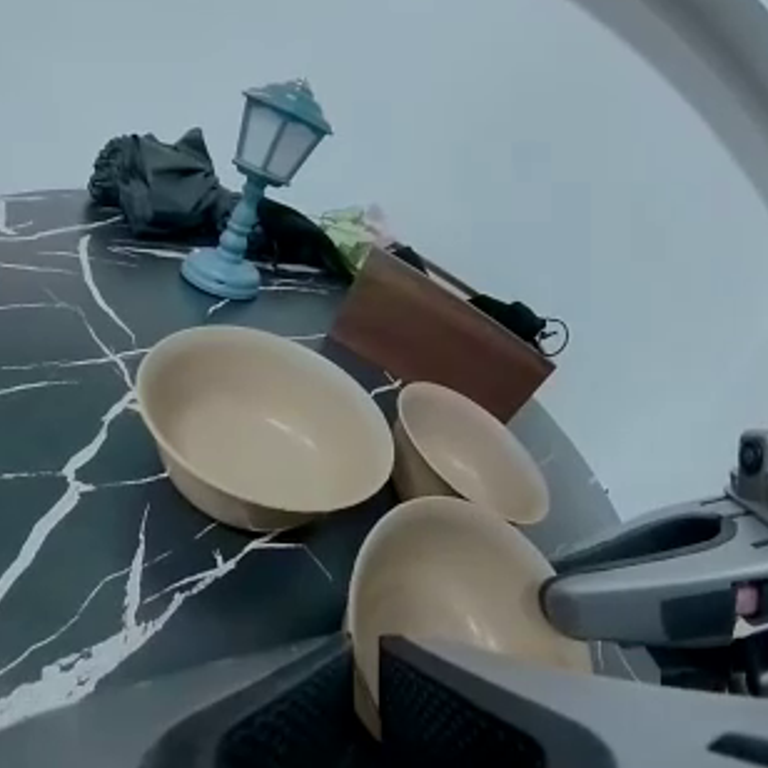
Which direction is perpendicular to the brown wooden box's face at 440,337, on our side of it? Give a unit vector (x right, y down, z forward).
(-0.13, 0.42, -0.90)

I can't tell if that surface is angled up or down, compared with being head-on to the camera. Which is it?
Down

